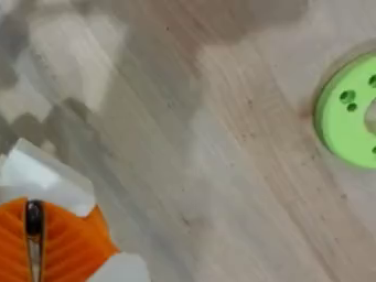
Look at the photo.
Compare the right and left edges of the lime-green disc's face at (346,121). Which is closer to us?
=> left
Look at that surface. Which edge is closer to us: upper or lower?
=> upper
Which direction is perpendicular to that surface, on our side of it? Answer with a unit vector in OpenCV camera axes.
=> x=0.10, y=0.27, z=-0.96
